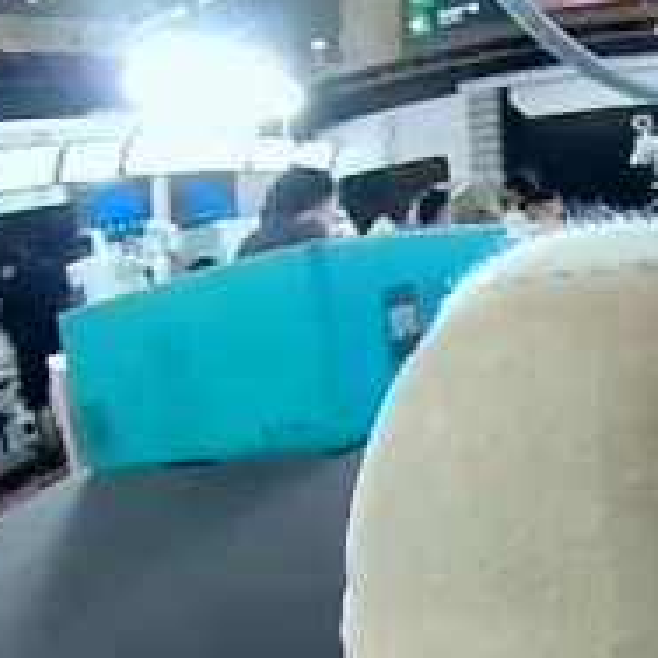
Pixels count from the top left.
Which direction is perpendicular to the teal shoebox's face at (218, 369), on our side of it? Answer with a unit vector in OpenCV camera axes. (-0.53, 0.18, -0.83)
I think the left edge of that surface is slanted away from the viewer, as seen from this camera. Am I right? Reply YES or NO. YES
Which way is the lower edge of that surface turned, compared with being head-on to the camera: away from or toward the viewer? Away.
